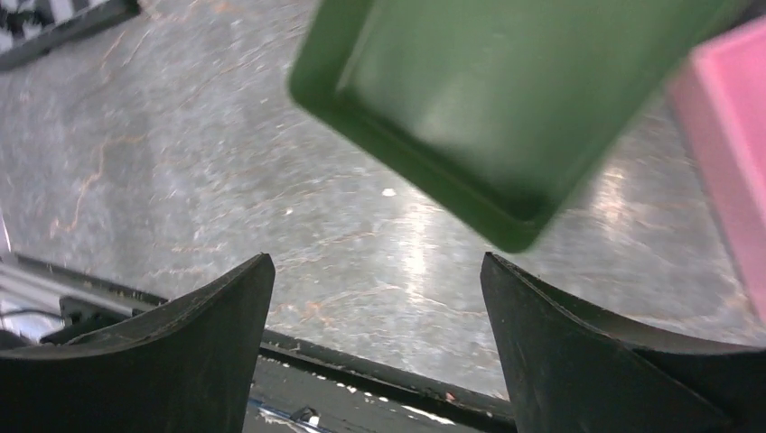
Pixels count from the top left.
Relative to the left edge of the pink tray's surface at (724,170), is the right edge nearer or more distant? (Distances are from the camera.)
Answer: nearer
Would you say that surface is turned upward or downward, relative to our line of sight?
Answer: down
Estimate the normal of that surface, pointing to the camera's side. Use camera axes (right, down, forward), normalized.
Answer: [-0.79, 0.33, 0.52]
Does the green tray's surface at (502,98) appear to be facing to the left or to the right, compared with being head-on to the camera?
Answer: left
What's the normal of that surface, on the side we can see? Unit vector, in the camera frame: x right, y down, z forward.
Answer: [-0.42, 0.20, -0.88]
